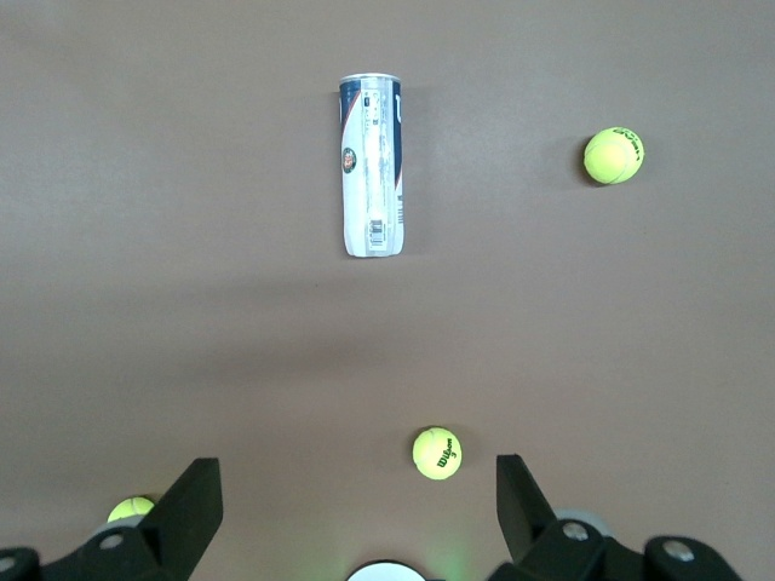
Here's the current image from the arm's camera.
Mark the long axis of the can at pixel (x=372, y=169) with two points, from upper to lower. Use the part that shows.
(x=372, y=74) and (x=371, y=257)
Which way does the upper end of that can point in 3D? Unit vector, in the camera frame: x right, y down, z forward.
x=0.01, y=-0.98, z=-0.20
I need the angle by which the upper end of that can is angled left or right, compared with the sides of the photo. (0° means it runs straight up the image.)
0°.
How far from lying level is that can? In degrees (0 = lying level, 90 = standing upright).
1°.
